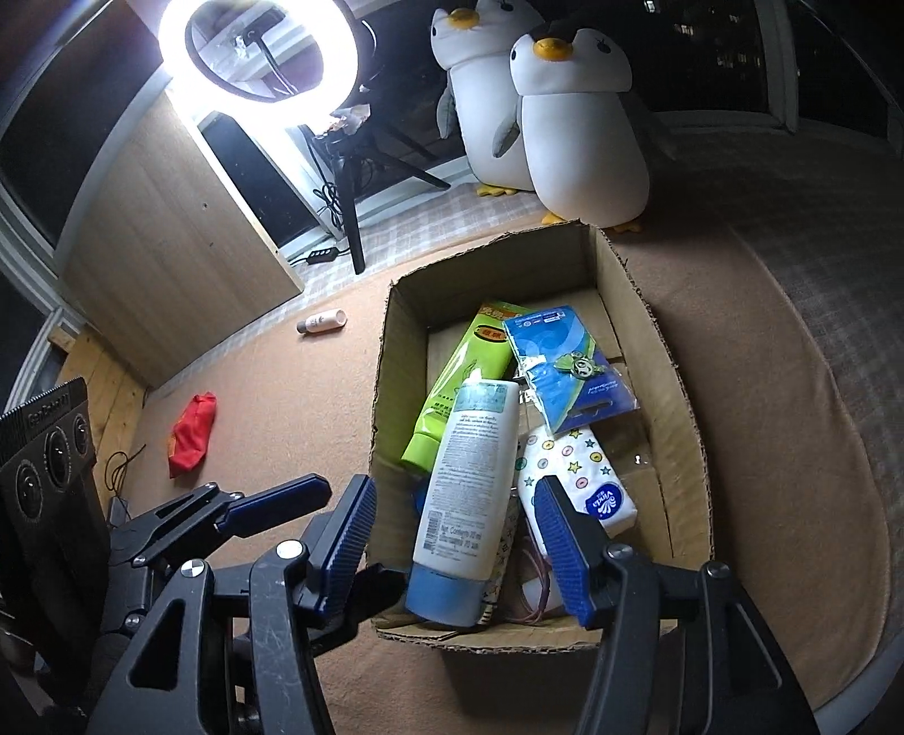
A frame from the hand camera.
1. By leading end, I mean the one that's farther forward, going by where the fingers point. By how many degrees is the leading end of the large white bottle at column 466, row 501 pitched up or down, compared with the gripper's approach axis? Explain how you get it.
Ends: upper column 493, row 378; lower column 437, row 622
Axis, lower to upper (right, down, forward): (0.22, -0.88, 0.42)
Fingers: (0.00, -0.19, 0.98)
Result: 54 degrees up
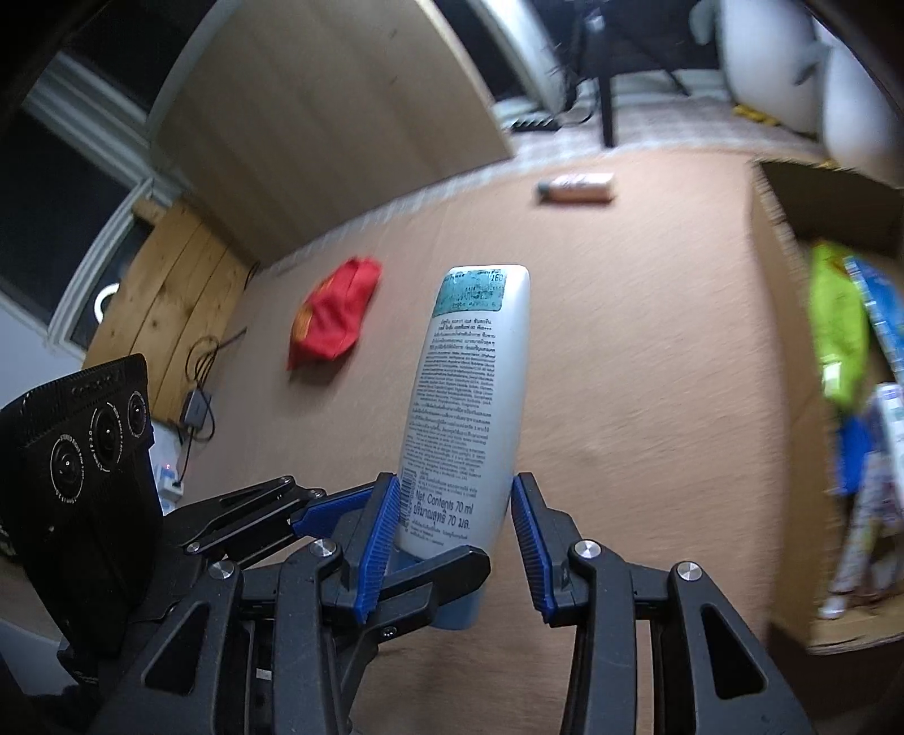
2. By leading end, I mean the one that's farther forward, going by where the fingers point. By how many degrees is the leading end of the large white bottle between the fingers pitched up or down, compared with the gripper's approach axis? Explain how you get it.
Ends: upper column 493, row 261; lower column 437, row 576
Axis, lower to upper (right, down, forward): (0.18, -0.97, 0.19)
Fingers: (0.00, -0.19, 0.98)
Result: 68 degrees up
